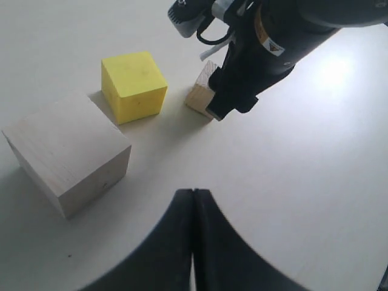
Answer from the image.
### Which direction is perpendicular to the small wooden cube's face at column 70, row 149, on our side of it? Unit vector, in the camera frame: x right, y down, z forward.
[0.25, -0.44, -0.86]

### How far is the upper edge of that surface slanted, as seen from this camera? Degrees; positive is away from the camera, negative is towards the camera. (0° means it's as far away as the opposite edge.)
25

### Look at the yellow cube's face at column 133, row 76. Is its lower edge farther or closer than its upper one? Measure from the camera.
Closer

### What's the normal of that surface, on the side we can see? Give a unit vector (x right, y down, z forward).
[0.25, -0.47, -0.85]

